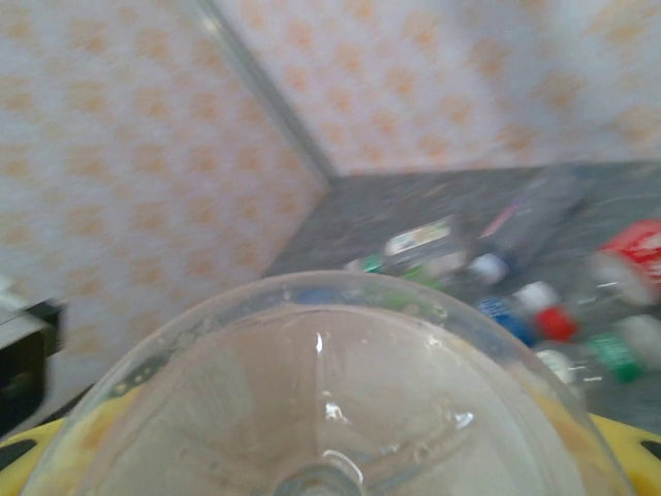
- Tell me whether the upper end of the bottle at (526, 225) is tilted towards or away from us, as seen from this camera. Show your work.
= Ends: upper (575, 165); lower (482, 279)
Axis, lower to upper (right, down, forward): x=0.68, y=-0.71, z=0.21
Result: away from us
